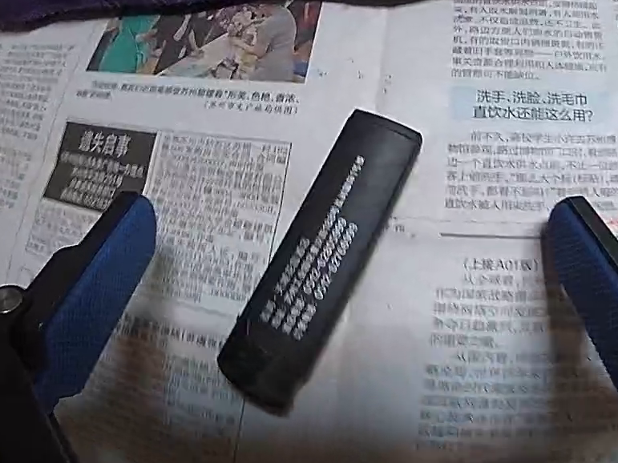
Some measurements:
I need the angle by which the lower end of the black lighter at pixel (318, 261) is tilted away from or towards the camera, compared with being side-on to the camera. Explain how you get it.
Ends: lower (242, 399); upper (392, 118)
Axis, upper to lower (right, down, forward): x=-0.47, y=0.88, z=-0.10
Result: towards the camera by 4 deg

